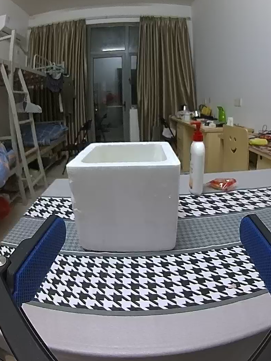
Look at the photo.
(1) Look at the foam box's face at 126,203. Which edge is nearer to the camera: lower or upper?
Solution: The upper edge.
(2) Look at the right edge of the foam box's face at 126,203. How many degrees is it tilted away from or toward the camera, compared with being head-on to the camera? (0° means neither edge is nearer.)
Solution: Toward the camera by 4°.
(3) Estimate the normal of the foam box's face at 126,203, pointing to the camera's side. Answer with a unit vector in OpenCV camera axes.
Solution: [-0.03, 0.36, -0.93]
